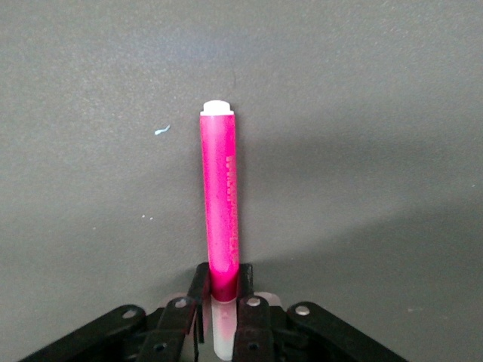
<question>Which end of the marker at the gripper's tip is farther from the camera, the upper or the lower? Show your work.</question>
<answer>Ends: lower (225,360); upper (218,100)
Axis, upper to lower (right, down, forward): (0.01, 0.97, 0.25)
Result: Lower.</answer>
